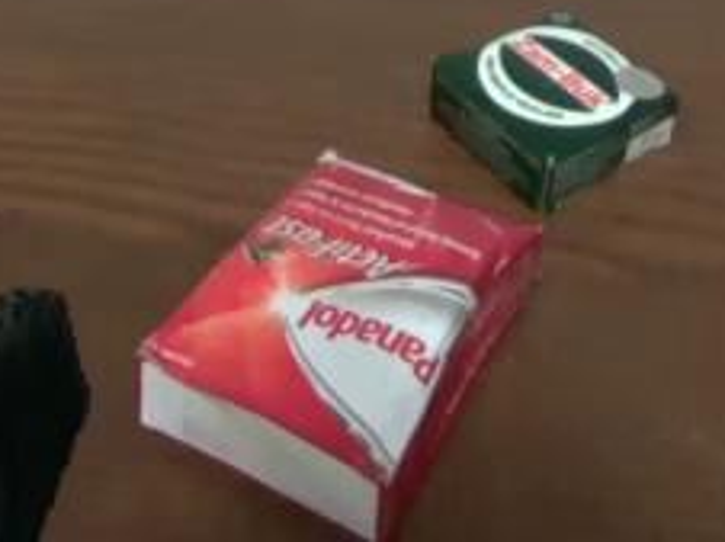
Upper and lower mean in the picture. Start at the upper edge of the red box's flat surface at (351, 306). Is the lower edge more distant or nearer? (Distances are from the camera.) nearer
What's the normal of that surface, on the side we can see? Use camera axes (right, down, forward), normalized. [-0.10, -0.64, -0.76]
